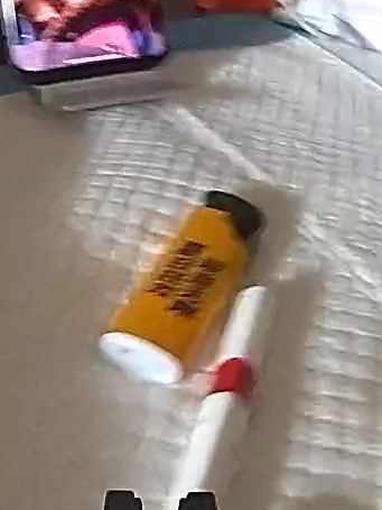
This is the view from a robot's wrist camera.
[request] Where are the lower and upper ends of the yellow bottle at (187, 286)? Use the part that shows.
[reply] (132, 375) and (242, 197)
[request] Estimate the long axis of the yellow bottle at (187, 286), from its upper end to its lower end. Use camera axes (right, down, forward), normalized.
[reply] [-0.37, 0.58, -0.73]
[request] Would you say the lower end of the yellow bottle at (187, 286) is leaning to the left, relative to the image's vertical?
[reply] yes
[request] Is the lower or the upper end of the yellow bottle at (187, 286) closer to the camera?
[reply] the lower end
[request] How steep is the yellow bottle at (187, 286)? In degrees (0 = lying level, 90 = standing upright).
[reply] 1°
